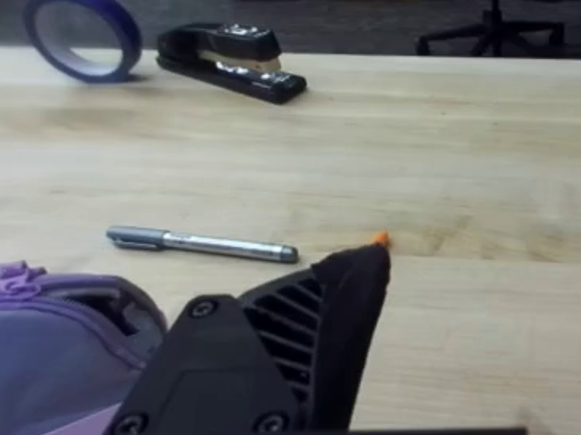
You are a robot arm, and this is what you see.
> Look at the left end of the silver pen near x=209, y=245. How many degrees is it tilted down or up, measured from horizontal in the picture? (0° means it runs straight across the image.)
up by 6°
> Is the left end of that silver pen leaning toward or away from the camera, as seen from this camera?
away from the camera
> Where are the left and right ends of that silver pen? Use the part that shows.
x=107, y=233 and x=298, y=254
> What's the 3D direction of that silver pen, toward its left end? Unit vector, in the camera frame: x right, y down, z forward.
(-0.87, -0.10, 0.48)
